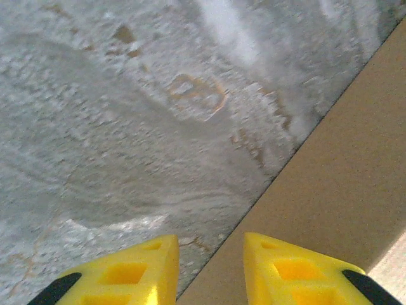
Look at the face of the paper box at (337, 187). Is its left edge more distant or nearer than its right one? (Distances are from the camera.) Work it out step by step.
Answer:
Normal (right, down, forward): (-0.69, -0.44, -0.57)
Result: More distant.
